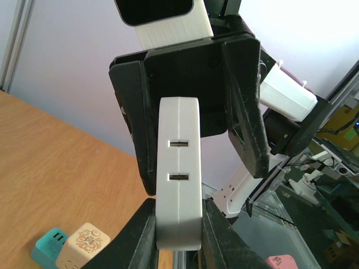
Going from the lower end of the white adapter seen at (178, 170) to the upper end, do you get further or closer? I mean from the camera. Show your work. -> Ends: upper (178, 97); lower (178, 250)
Axis, lower to upper (right, down, forward): x=0.00, y=-0.90, z=0.43
Result: further
